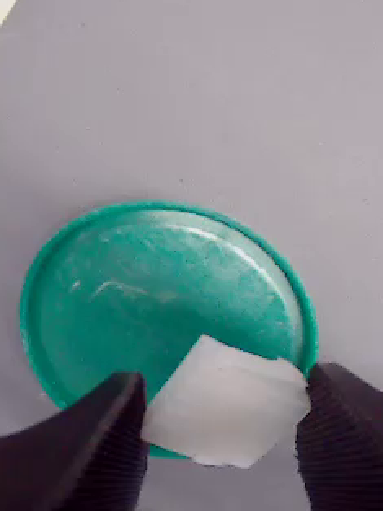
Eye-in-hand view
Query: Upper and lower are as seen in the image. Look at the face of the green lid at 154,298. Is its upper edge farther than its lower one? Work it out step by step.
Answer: Normal (right, down, forward): x=-0.09, y=0.13, z=-0.99
Result: No.
